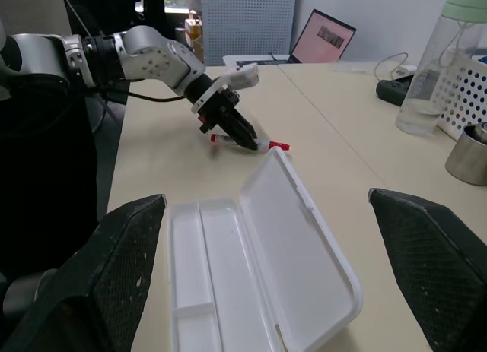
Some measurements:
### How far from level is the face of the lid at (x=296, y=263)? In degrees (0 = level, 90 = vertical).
72°

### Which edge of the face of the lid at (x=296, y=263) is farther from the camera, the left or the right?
Left

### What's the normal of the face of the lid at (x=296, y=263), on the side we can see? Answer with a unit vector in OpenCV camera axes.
x=-0.89, y=-0.17, z=-0.42

